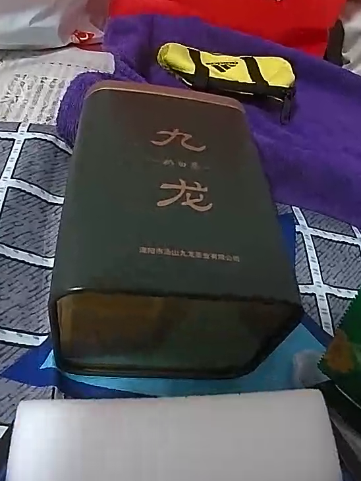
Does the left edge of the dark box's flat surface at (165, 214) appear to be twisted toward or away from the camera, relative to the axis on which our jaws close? toward the camera
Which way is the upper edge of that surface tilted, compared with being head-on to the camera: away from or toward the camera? away from the camera
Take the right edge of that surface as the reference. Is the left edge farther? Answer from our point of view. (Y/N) N
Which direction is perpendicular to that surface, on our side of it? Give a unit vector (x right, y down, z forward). (0.20, -0.63, -0.75)
